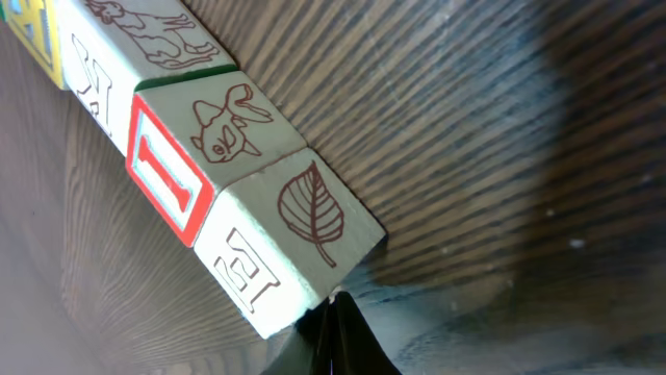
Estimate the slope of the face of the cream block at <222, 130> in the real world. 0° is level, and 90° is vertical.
82°

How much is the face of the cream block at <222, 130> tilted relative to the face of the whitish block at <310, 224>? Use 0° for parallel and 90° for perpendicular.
2°

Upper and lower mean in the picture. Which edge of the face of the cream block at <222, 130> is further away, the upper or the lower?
upper

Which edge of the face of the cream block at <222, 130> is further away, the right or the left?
right

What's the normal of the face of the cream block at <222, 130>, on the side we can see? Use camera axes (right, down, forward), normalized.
x=0.40, y=-0.49, z=-0.77

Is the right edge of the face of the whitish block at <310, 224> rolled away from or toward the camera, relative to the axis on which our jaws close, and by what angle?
25° away

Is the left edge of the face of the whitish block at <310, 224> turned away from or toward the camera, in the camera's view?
toward

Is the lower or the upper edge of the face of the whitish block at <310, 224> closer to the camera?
lower

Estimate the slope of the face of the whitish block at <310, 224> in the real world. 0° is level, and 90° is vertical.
83°

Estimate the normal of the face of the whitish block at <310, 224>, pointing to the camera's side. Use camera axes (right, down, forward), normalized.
x=0.43, y=-0.49, z=-0.76

